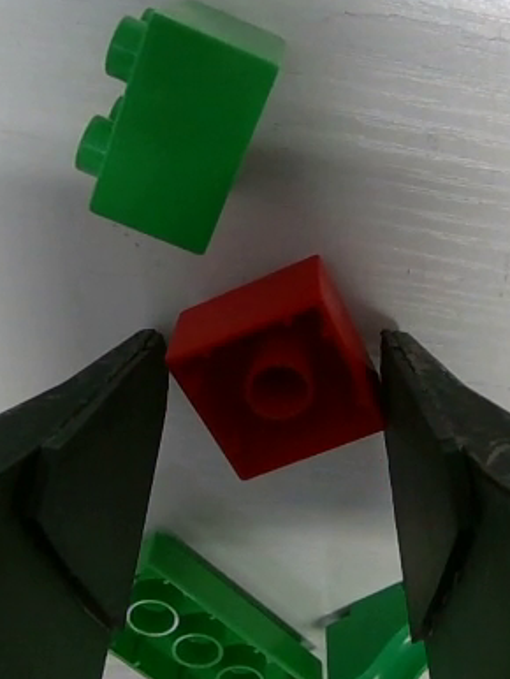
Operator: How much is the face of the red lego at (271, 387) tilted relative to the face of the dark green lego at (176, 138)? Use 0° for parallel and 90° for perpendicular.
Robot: 3 deg
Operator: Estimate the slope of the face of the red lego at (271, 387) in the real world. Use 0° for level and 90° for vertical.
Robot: 4 deg
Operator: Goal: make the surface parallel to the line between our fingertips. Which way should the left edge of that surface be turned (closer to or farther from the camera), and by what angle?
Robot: Turn it farther from the camera by 4 deg
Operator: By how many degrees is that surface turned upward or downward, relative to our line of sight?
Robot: Down by 35 deg
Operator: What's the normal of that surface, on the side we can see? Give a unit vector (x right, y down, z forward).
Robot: (0.01, 0.51, -0.86)
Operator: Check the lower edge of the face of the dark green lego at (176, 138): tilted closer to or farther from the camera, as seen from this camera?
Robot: Farther
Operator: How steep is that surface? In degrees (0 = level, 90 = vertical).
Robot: 0 deg
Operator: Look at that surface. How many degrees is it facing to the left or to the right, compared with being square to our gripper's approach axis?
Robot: Right by 1 deg
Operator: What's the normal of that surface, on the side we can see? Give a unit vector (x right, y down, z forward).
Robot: (-0.05, 0.51, -0.86)
